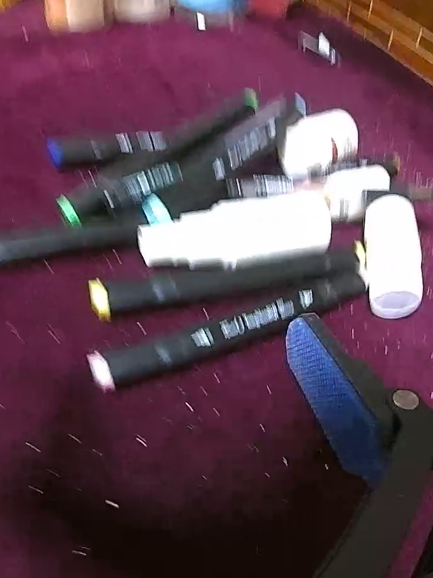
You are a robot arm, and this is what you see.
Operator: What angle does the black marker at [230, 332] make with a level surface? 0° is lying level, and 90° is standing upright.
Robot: 1°
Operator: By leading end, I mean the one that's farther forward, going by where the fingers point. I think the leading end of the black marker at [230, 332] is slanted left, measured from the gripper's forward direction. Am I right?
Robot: no
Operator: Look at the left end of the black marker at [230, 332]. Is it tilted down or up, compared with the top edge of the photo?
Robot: down
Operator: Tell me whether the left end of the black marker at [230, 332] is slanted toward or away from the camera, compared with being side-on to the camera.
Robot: toward the camera
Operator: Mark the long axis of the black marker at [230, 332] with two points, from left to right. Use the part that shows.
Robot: [93, 377] and [362, 275]
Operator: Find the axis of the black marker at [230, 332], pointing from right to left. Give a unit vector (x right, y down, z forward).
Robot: (-0.87, 0.28, -0.40)
